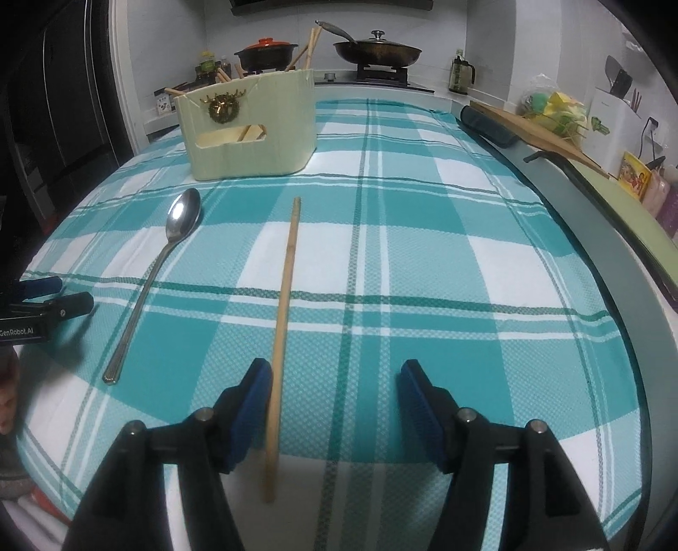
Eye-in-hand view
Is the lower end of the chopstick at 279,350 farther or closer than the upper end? Closer
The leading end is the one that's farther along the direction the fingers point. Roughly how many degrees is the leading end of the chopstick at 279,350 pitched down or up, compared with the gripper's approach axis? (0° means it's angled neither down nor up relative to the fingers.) 35° up
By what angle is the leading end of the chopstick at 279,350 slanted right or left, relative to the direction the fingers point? 2° left
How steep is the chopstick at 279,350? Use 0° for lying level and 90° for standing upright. 1°
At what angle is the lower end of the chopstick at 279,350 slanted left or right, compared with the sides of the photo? 5° left
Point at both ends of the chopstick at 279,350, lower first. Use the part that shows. 271,502 and 299,197
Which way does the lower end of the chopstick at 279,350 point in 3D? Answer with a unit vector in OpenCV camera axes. (0.04, 0.72, -0.69)
